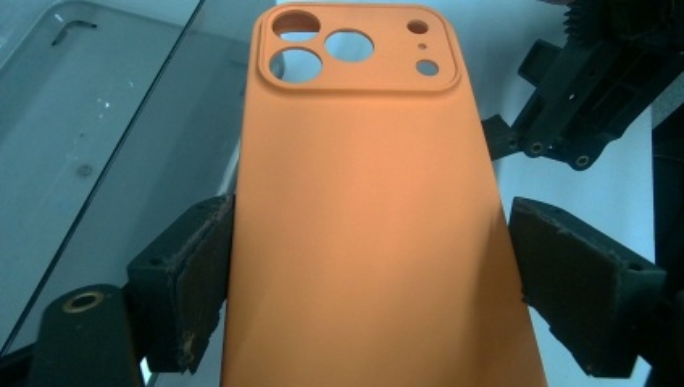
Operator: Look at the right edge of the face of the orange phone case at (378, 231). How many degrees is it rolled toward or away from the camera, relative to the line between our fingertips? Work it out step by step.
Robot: Normal (right, down, forward): (0.07, -0.35, -0.93)
Line between the fingertips: (1.00, 0.00, 0.00)
Result: 4 degrees away from the camera
